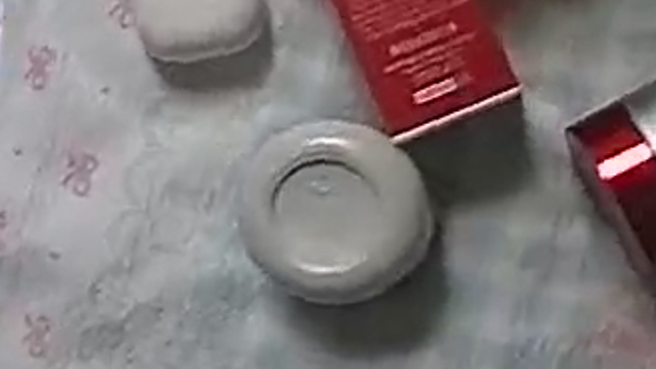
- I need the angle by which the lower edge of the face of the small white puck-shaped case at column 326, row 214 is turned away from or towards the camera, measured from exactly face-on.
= away from the camera by 2 degrees
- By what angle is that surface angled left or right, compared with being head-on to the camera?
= left by 13 degrees
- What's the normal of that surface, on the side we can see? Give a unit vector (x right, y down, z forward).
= (-0.23, 0.01, -0.97)
